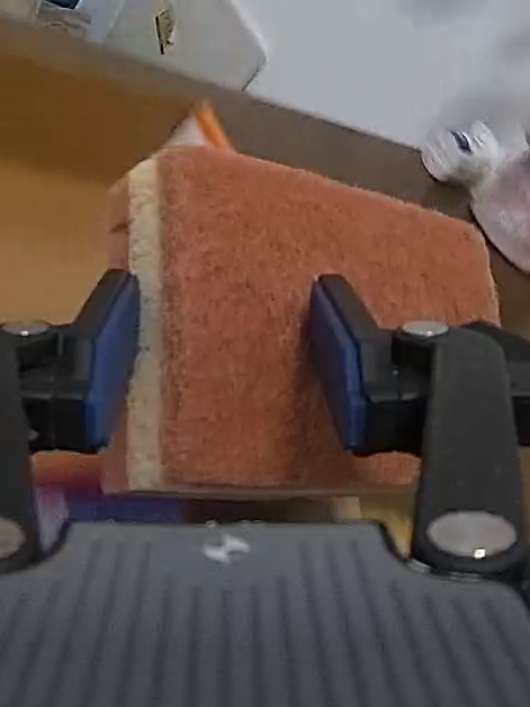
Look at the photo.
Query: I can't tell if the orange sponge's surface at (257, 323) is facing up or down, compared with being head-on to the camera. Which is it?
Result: Up.
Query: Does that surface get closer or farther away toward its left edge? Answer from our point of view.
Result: Closer.
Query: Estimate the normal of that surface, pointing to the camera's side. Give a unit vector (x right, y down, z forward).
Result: [0.57, -0.20, -0.79]
